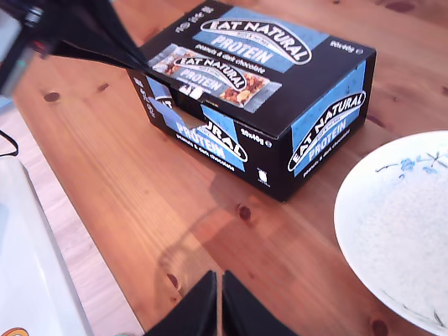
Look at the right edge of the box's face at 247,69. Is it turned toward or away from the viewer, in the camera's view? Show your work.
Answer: Normal (right, down, forward): x=-0.19, y=-0.66, z=-0.73
Result: Toward the viewer
